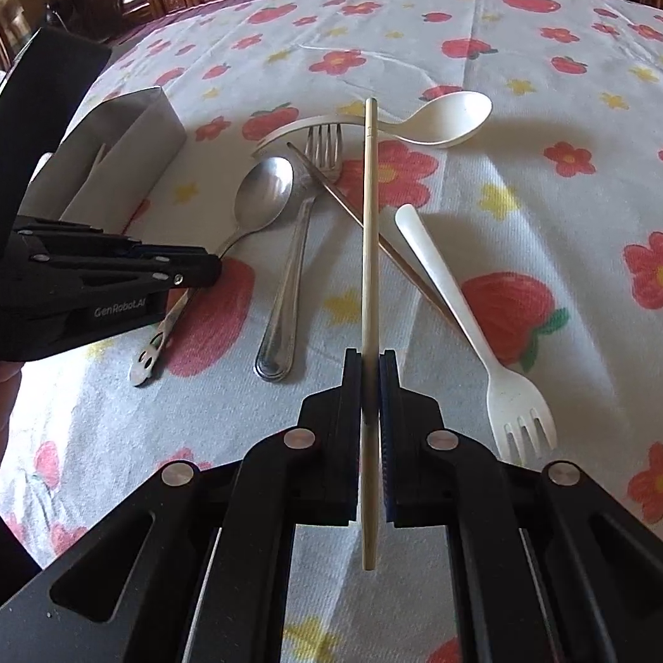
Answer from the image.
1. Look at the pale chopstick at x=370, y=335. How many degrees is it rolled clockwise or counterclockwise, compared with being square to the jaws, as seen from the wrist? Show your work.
Ends: upper x=371, y=97; lower x=369, y=570
Axis, lower to upper (right, down, forward): (0.04, -0.96, 0.27)
Fingers: (0.09, -0.41, 0.91)
Result: 0°
